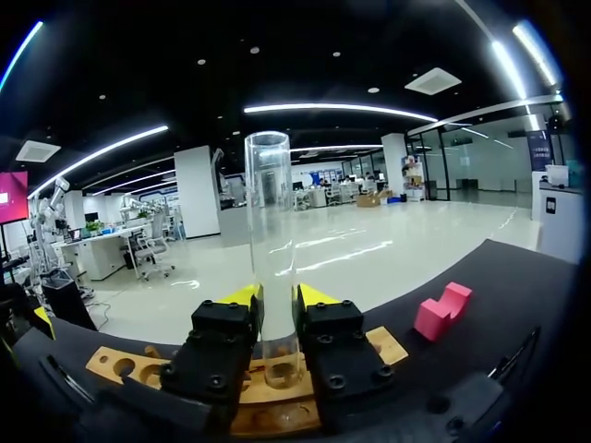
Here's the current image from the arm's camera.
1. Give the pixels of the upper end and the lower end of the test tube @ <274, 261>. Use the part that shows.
<268, 131> and <284, 388>
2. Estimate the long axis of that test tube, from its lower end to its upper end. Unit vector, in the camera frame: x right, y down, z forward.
[-0.05, -1.00, 0.01]
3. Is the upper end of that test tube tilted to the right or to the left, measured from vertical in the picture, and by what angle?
3° to the left.
